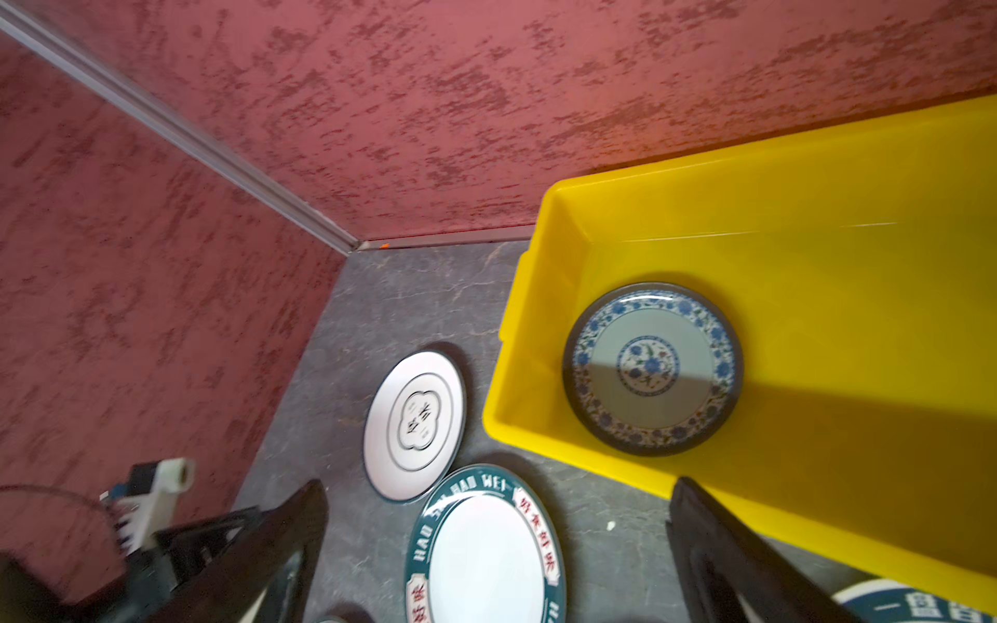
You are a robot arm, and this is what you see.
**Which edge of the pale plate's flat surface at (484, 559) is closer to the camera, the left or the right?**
Right.

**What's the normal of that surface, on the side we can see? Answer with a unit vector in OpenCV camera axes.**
x=-0.54, y=-0.41, z=-0.74

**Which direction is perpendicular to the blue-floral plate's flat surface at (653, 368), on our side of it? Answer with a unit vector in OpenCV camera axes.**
x=-0.53, y=-0.41, z=-0.74

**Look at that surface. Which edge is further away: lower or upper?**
Upper.

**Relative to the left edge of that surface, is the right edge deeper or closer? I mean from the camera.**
Closer.

